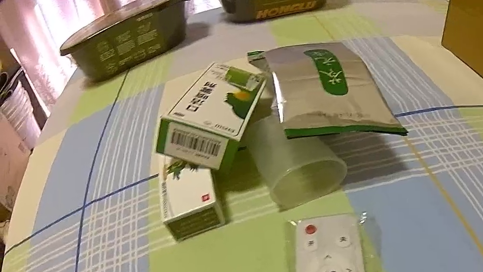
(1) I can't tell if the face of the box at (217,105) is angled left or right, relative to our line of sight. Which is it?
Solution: Right
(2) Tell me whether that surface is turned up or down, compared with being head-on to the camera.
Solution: Up
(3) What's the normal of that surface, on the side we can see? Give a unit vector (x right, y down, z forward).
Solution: x=0.26, y=-0.78, z=-0.57
